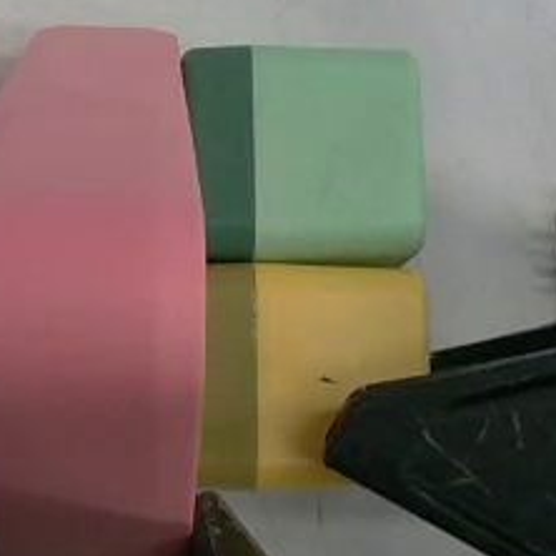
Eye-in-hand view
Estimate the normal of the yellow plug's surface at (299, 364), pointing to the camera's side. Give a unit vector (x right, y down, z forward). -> (0.25, -0.22, -0.94)
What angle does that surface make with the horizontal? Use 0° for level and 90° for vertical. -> 29°.
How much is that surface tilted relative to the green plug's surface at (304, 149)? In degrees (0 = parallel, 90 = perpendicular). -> 2°.
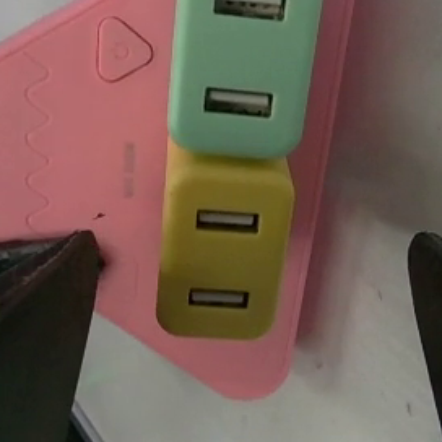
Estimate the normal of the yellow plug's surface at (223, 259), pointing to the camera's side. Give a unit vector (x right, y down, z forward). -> (0.00, 0.44, -0.90)
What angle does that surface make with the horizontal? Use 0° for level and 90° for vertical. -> 53°.
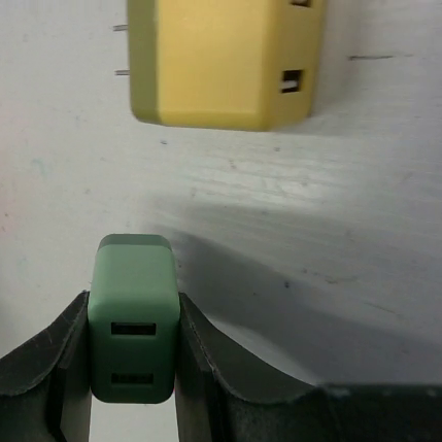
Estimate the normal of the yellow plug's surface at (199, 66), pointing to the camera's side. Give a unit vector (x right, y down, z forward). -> (-0.55, 0.28, -0.79)
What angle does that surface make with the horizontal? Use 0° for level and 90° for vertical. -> 3°.
